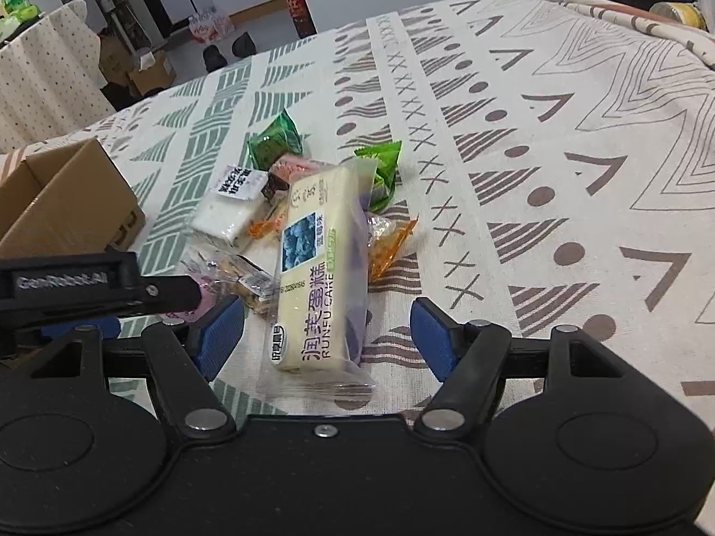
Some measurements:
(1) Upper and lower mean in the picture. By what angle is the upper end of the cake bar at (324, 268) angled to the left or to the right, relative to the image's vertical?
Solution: 0 degrees
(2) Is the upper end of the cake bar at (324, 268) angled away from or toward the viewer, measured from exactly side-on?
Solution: Away
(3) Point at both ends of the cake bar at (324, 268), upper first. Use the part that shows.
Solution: (325, 163) and (323, 373)
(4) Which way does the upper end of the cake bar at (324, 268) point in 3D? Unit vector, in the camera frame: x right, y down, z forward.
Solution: [-0.03, -0.90, 0.43]
